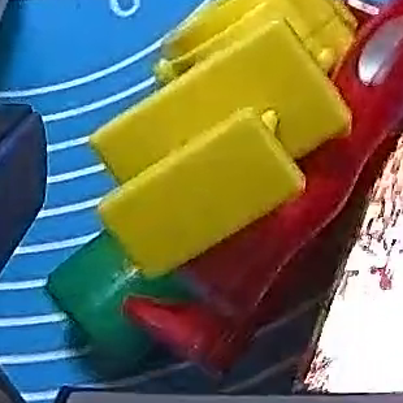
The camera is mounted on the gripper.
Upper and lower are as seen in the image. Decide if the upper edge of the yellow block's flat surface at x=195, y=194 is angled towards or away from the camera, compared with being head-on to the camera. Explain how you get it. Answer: Normal (right, down, forward): x=-0.07, y=0.36, z=-0.93
Result: towards
